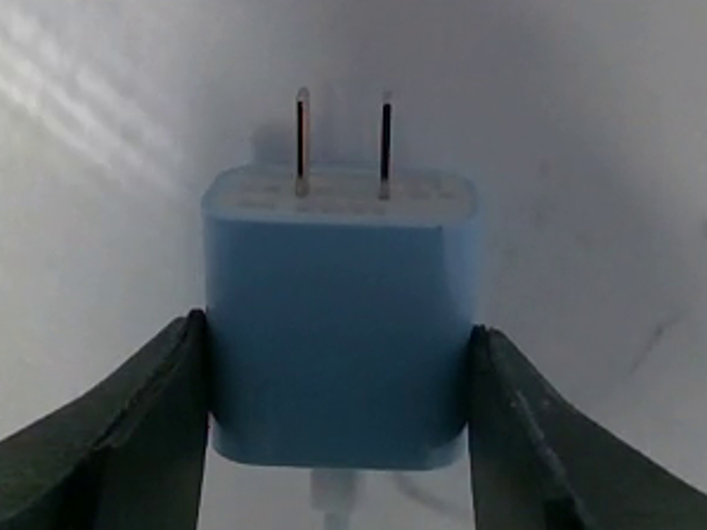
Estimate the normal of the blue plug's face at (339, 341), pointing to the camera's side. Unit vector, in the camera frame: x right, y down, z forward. x=-0.02, y=0.39, z=-0.92
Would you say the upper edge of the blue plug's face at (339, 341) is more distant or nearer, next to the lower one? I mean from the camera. nearer
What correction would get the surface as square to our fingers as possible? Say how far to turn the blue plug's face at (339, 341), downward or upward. turn it 29 degrees downward
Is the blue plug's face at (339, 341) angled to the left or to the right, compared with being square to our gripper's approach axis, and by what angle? 1 degree to the right
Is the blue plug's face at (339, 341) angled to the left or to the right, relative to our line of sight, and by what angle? 2 degrees to the left
